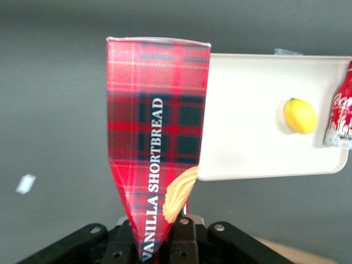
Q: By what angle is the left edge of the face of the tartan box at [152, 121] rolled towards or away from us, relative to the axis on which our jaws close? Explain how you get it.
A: Normal (right, down, forward): (0.07, 0.14, -0.99)
Line between the fingertips: (1.00, -0.01, 0.00)
Result: towards by 4 degrees
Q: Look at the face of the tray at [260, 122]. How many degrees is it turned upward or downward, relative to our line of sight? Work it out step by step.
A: Normal (right, down, forward): (0.13, 0.17, -0.98)
Result: down by 8 degrees
